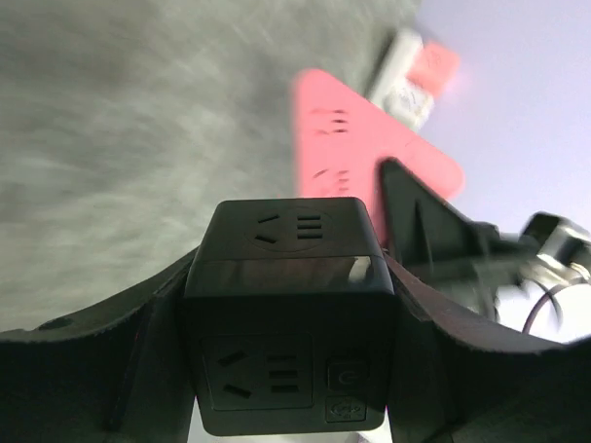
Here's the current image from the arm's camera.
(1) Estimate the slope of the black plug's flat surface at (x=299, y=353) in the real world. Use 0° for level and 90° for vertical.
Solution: 59°
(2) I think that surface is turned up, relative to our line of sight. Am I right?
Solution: no
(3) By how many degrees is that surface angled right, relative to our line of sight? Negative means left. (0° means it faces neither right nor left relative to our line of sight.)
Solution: 2
